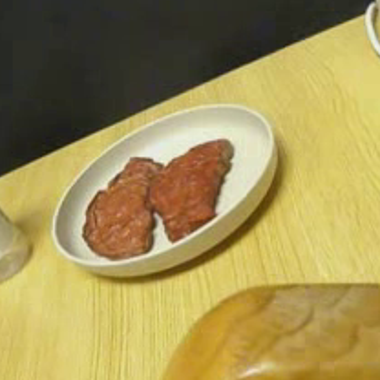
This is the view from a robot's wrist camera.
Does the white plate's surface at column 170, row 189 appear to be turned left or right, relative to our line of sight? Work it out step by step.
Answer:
Normal (right, down, forward): x=-0.44, y=-0.69, z=-0.57
Result: left
